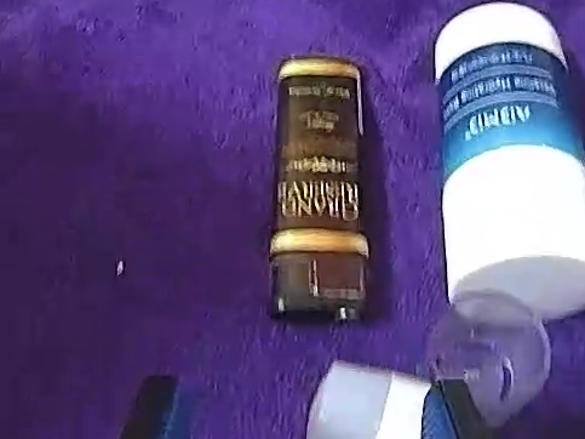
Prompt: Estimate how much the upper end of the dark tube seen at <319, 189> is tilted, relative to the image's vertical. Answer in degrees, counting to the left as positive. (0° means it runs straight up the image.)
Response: 0

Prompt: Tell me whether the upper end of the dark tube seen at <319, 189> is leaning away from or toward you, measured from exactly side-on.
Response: away from me

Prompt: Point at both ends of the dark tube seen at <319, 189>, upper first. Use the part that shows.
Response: <319, 57> and <319, 321>

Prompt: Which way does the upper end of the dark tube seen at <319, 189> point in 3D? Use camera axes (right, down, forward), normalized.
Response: (0.02, -0.84, 0.53)

